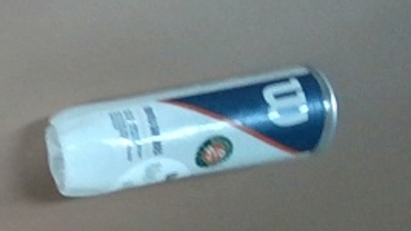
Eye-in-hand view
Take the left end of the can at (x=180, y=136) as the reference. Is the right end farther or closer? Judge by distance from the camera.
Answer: Farther
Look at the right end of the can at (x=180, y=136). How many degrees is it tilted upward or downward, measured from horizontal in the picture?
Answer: 11 degrees upward
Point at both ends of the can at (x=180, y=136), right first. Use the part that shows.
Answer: (x=336, y=104) and (x=48, y=162)
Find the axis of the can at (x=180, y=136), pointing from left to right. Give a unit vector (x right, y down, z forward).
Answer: [0.90, -0.16, 0.40]
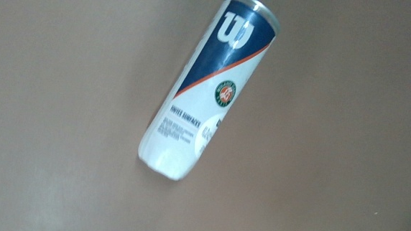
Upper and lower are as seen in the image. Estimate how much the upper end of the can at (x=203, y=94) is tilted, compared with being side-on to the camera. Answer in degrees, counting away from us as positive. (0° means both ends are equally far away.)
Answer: 6
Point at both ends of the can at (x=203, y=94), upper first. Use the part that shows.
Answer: (x=260, y=2) and (x=156, y=171)
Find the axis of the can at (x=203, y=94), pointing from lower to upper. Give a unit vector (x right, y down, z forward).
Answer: [0.53, -0.84, 0.04]
